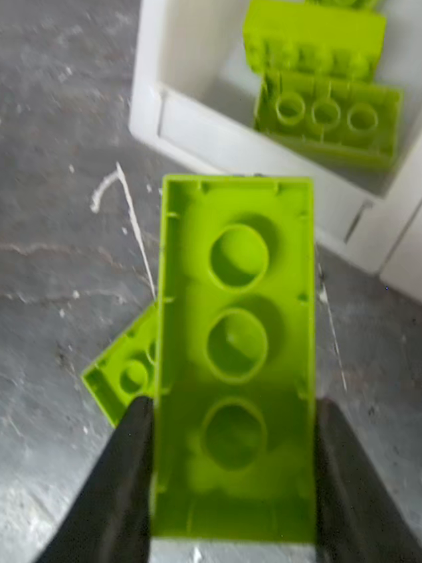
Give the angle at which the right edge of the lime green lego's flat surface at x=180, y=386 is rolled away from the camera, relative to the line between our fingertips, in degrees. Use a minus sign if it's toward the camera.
-6

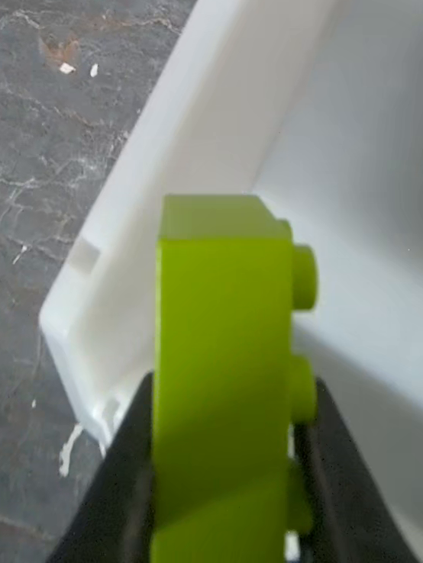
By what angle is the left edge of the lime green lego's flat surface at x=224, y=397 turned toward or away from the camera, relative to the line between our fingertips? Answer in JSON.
{"direction": "toward", "degrees": 7}

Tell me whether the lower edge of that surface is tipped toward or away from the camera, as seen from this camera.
Away.

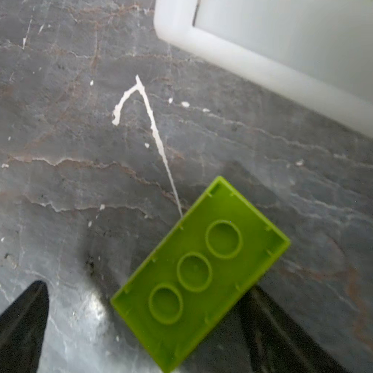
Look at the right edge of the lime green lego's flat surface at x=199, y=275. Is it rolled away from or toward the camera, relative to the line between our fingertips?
Toward.

